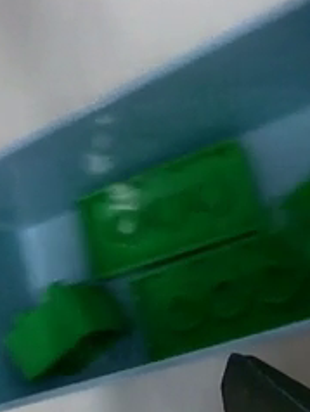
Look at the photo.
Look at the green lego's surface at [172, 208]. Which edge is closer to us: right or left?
Right
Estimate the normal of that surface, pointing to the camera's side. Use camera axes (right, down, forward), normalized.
(-0.39, -0.09, -0.92)
